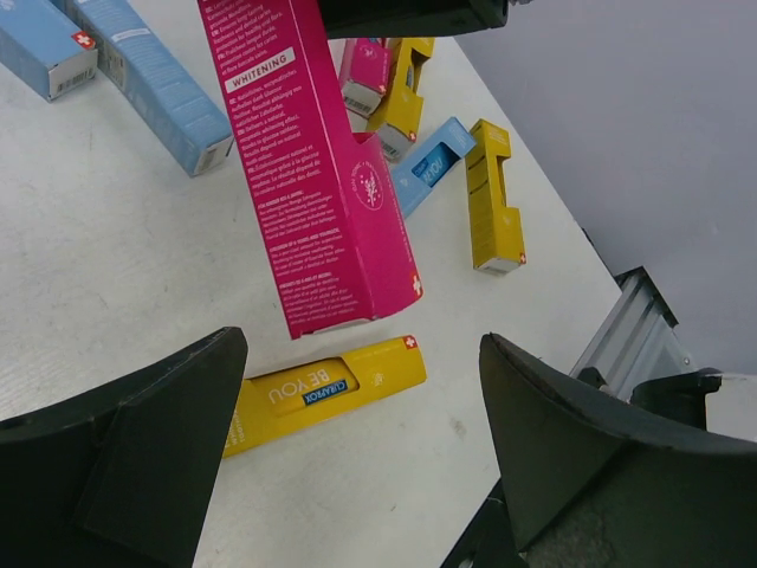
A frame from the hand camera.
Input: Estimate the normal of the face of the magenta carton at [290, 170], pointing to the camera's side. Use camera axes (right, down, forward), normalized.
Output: x=-0.33, y=0.11, z=-0.94
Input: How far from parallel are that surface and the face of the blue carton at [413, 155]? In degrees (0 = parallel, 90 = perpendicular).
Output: 59 degrees
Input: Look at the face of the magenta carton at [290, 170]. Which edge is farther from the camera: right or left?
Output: the left edge
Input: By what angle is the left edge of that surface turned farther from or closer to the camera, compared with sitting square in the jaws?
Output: 19 degrees farther from the camera
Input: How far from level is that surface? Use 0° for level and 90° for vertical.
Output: 58 degrees
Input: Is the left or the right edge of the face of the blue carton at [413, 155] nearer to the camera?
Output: the left edge
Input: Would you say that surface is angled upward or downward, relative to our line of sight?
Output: upward
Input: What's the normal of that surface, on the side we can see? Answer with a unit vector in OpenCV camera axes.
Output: x=0.55, y=-0.31, z=-0.78
